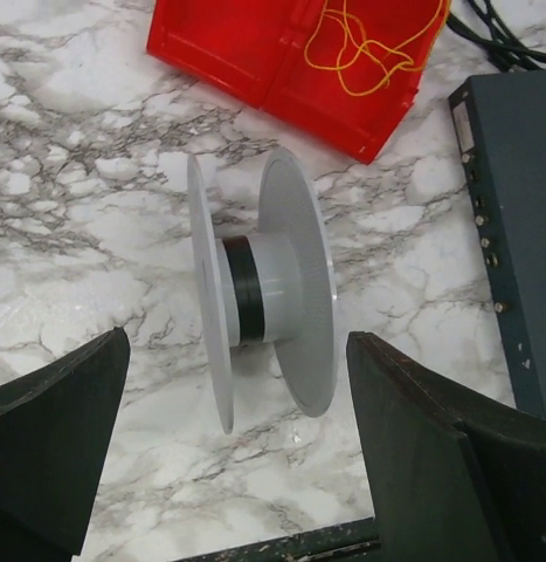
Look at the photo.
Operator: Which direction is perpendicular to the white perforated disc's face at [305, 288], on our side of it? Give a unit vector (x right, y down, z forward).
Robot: (-0.97, 0.12, -0.21)
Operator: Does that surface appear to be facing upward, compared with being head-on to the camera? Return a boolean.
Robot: False
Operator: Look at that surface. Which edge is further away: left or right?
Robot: The left edge
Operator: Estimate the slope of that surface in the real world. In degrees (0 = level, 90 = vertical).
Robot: 90 degrees
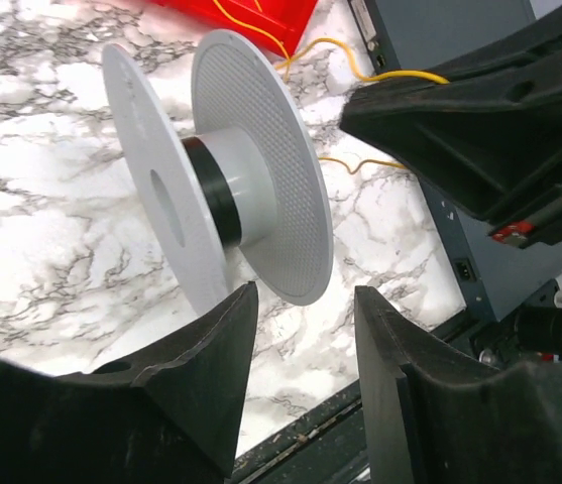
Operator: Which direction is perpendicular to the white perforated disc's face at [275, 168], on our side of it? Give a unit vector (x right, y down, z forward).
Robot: (-0.85, 0.37, -0.37)
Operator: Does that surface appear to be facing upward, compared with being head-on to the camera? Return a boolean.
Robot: False
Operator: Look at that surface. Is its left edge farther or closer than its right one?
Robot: Farther
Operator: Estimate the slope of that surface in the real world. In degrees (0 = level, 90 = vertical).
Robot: 90 degrees
